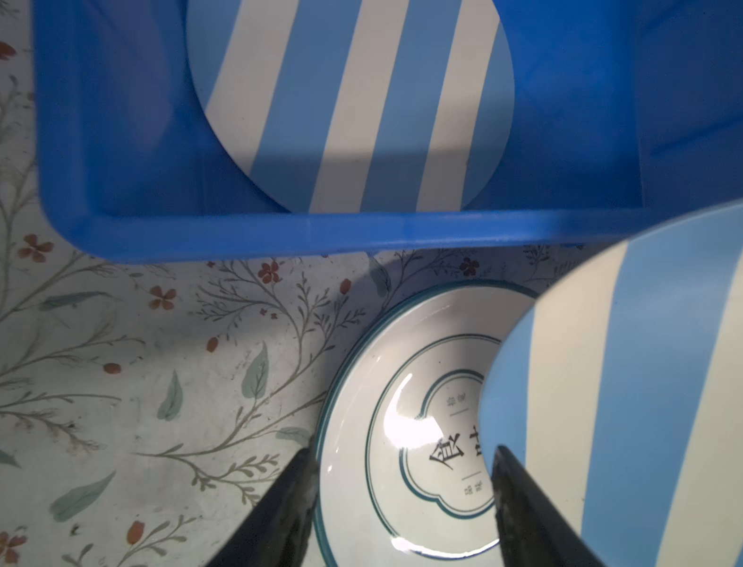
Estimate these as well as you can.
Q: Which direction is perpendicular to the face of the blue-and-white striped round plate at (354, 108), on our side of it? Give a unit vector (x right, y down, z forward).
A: x=0.19, y=-0.03, z=-0.98
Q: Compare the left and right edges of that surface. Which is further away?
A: the right edge
